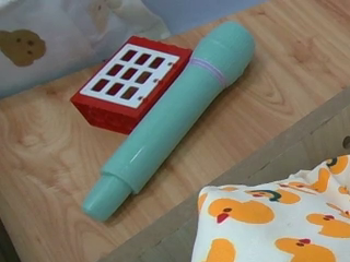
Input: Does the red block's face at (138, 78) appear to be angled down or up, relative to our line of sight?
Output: up
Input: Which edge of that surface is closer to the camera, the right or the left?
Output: right
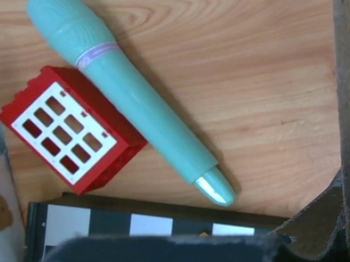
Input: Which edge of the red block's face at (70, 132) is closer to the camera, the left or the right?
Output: right
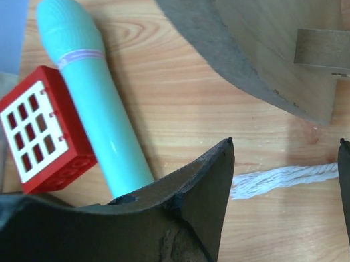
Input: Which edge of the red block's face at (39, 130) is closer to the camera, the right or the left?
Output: right
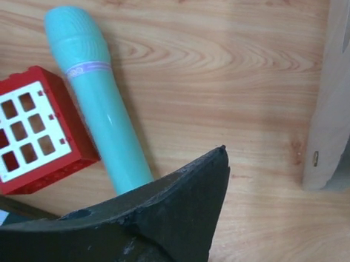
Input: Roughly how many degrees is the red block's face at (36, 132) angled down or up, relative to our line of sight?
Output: 12° up
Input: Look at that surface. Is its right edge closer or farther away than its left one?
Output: closer
